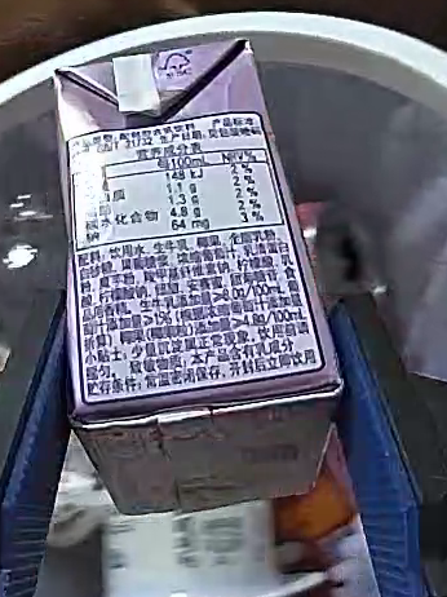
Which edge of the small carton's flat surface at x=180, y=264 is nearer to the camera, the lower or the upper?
Lower.
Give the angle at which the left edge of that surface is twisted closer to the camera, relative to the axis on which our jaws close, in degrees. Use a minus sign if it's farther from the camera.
-5
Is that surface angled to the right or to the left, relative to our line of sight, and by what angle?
Left by 6 degrees.
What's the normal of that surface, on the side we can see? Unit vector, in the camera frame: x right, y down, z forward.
x=-0.05, y=-0.47, z=-0.88
